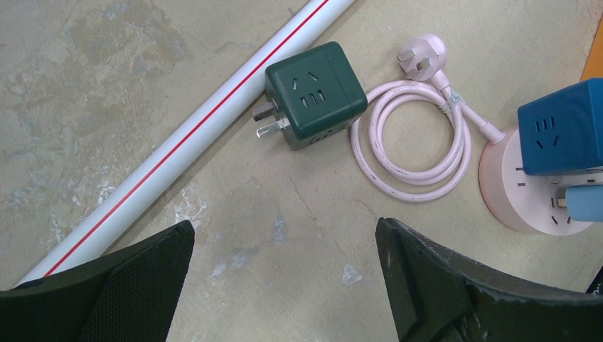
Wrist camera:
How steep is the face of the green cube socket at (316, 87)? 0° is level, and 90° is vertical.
0 degrees.
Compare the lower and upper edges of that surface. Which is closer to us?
Lower.
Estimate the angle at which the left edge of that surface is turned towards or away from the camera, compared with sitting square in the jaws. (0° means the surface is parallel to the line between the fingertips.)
Towards by 6 degrees.
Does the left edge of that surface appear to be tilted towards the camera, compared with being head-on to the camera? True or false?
True.
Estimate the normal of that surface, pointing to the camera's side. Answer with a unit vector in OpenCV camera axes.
[0.11, -0.12, -0.99]
